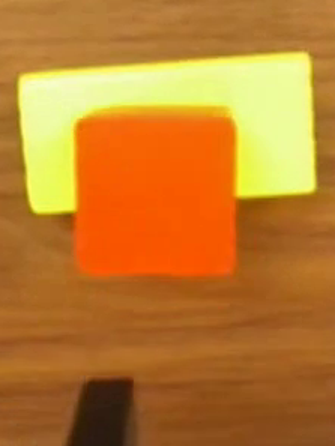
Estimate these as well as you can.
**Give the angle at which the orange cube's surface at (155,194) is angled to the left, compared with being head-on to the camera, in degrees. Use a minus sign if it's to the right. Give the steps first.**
Normal (right, down, forward): (-0.07, 0.24, -0.97)
Result: 5

